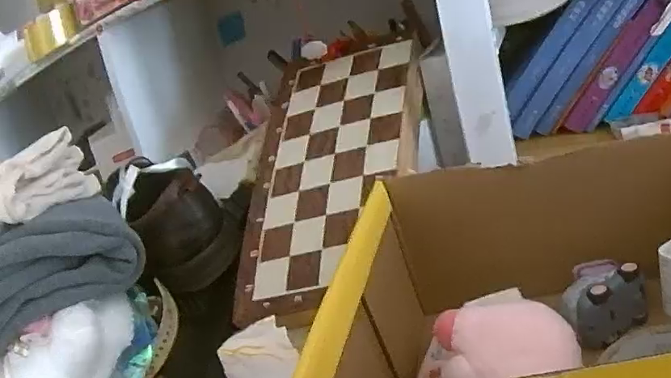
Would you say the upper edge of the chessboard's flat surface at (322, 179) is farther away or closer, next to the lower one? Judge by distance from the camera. farther away
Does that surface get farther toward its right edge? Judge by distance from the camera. no
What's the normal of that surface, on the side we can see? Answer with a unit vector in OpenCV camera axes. [-0.43, -0.55, -0.71]
